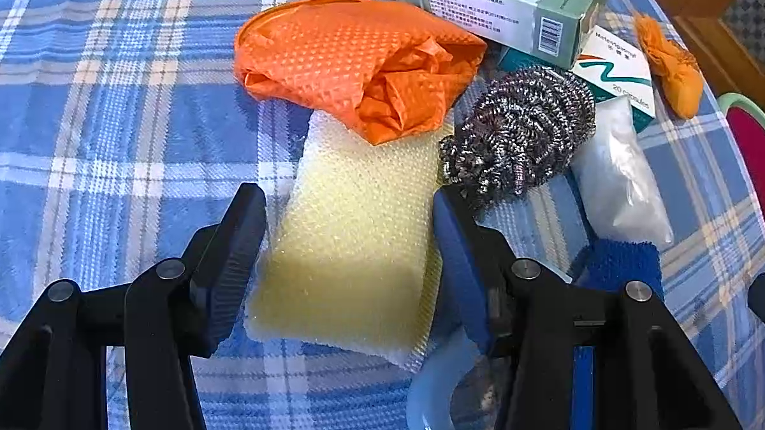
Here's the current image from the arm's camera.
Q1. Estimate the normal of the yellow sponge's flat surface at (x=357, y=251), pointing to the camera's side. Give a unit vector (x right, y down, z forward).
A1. [0.26, -0.19, -0.95]

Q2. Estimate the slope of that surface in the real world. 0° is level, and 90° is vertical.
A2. 6 degrees

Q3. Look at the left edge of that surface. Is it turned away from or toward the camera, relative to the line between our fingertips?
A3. toward

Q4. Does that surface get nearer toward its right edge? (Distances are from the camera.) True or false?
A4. false

